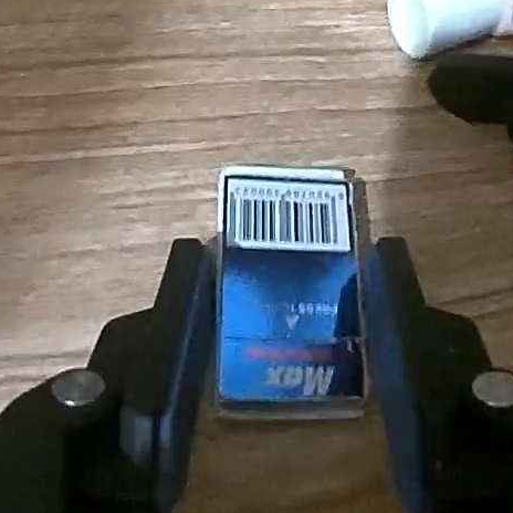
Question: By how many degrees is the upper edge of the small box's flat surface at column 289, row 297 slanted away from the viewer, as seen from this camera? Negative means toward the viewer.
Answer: 17

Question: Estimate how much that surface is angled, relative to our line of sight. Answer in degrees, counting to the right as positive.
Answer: 7

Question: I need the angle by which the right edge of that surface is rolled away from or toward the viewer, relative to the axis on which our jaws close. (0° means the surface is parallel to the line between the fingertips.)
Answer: 6° away

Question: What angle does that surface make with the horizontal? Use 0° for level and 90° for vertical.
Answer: 3°

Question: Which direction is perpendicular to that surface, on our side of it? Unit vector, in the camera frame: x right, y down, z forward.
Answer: [0.07, -0.35, -0.93]

